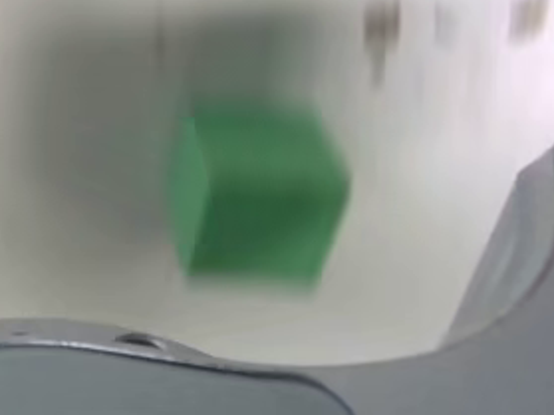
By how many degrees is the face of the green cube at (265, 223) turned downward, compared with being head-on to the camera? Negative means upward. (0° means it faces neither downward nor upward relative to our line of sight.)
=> 40
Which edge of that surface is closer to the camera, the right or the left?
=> The left edge
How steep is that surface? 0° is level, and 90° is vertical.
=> 5°
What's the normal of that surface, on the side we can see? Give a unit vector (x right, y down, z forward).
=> x=0.32, y=0.60, z=-0.73
